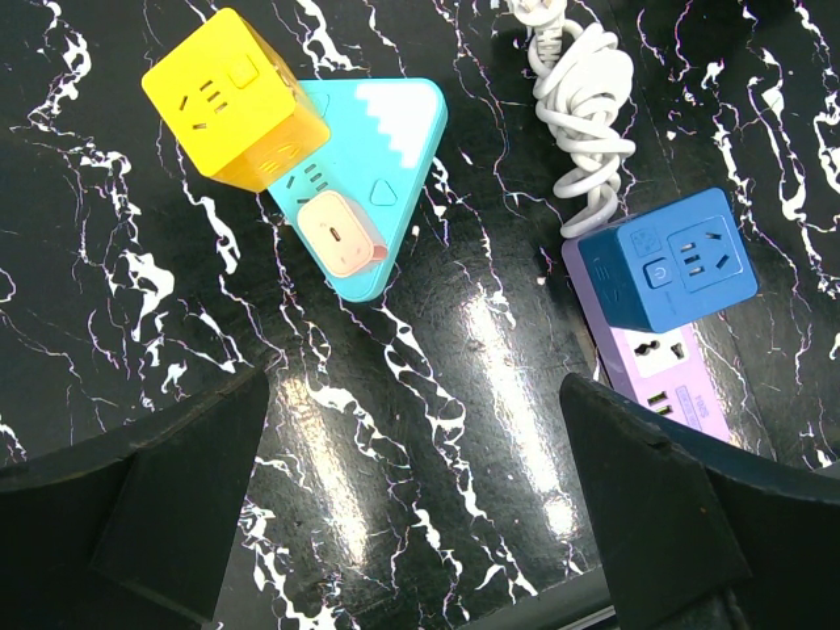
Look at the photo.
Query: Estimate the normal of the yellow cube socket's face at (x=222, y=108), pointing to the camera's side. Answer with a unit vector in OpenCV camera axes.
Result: [-0.12, 0.11, -0.99]
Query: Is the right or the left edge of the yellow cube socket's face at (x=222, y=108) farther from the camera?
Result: Left
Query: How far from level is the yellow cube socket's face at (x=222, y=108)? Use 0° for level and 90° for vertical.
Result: 12°
